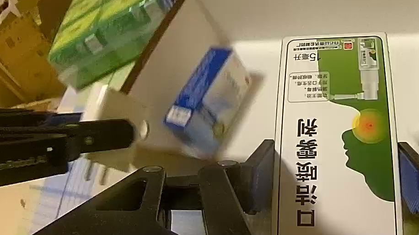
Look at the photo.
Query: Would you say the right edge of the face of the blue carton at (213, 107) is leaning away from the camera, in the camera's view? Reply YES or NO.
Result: YES
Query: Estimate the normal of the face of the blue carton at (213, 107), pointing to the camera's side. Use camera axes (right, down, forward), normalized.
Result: [0.72, 0.16, -0.68]
